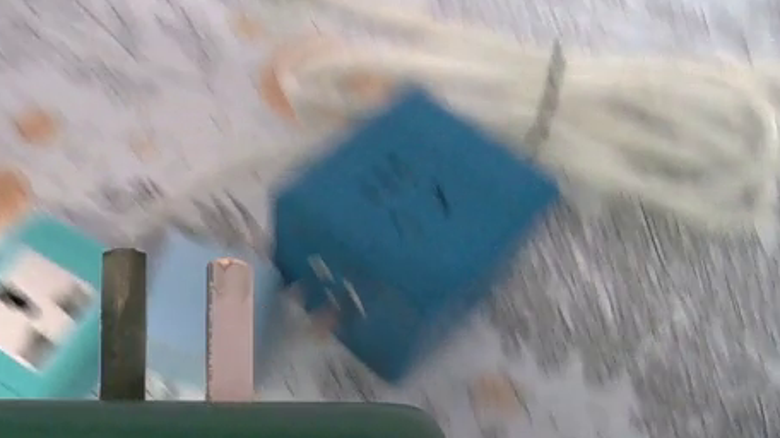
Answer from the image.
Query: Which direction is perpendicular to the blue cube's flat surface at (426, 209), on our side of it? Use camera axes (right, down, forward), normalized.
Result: x=0.13, y=-0.52, z=-0.85
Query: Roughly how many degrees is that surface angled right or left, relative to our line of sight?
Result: right by 12 deg
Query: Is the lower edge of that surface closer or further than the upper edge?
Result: closer
